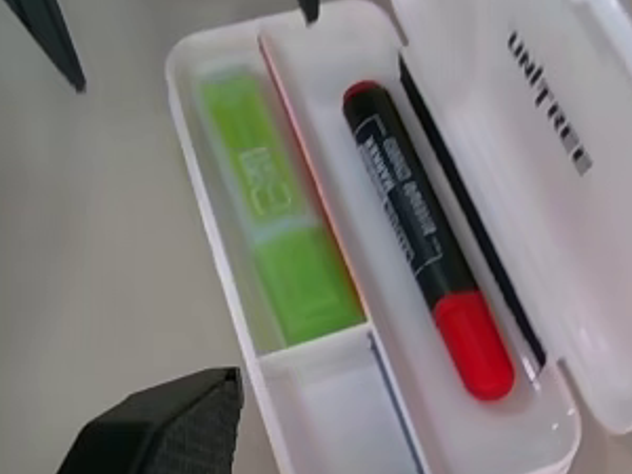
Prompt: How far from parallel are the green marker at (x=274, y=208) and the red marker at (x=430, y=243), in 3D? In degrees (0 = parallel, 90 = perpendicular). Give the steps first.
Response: Ends: lower (x=325, y=335); upper (x=221, y=73)
Axis, upper to lower (right, down, forward): [0.32, 0.77, -0.55]
Other ends: upper (x=356, y=84); lower (x=501, y=398)
Other axis, lower to upper: [-0.31, -0.80, 0.51]
Result: 3 deg

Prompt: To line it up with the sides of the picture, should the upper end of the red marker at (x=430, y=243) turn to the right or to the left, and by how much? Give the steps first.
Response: Ends: upper (x=356, y=84); lower (x=501, y=398)
Result: turn it 25 deg right

